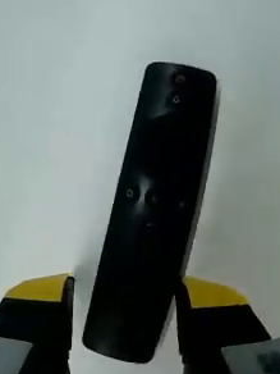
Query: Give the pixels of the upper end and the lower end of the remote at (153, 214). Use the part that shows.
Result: (182, 64) and (115, 359)
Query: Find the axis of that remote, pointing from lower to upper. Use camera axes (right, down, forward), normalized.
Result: (0.22, -0.95, 0.20)
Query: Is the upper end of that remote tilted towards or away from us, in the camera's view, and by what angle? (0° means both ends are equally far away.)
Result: 9° away
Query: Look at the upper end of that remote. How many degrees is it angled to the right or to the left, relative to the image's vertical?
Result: 13° right
